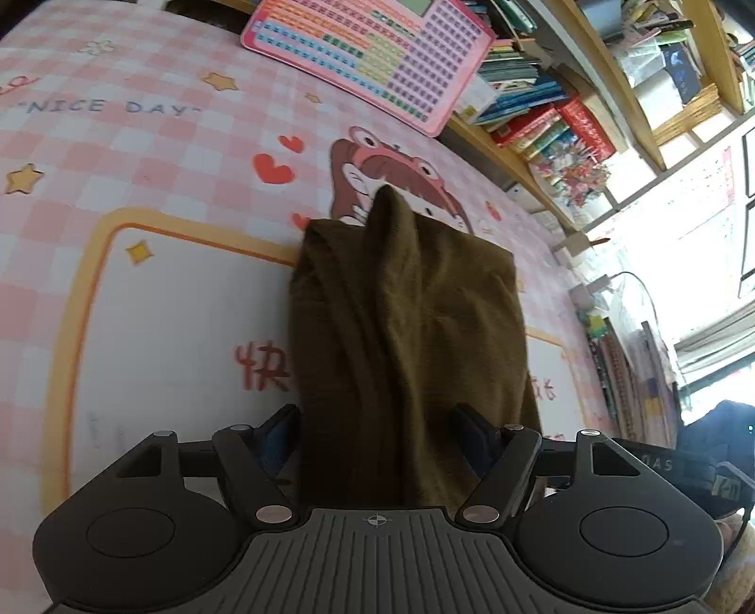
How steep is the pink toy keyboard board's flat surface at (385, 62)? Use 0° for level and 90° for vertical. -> 63 degrees
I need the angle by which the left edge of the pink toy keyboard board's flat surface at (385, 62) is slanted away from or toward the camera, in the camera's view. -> toward the camera by 26 degrees
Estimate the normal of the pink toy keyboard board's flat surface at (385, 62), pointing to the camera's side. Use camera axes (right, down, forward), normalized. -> x=0.42, y=0.58, z=-0.70
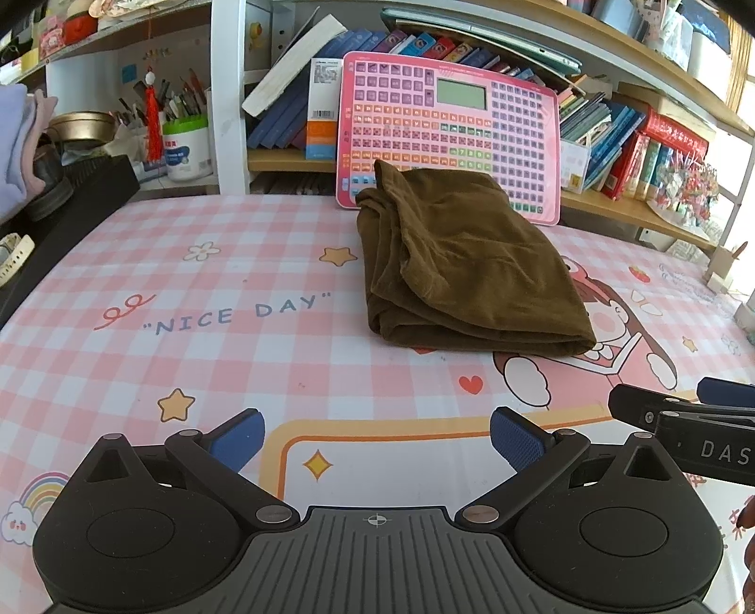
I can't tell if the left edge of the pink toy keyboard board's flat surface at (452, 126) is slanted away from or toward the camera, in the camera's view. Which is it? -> toward the camera
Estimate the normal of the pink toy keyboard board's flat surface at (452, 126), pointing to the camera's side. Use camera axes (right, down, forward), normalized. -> x=0.14, y=0.22, z=-0.97
